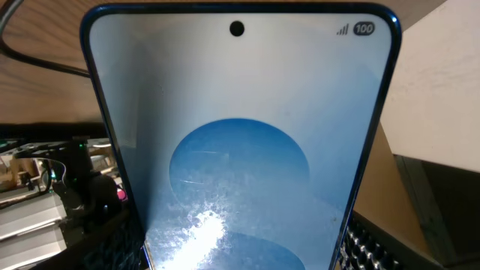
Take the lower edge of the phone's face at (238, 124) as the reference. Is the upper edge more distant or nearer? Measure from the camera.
Nearer.
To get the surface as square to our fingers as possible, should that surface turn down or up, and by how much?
0 degrees.
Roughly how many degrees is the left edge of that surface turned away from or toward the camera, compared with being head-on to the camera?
Away from the camera by 4 degrees.
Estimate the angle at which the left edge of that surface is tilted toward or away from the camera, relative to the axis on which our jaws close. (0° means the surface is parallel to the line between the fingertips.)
Away from the camera by 2 degrees.
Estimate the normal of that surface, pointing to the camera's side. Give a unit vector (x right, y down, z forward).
[-0.05, 0.44, -0.90]
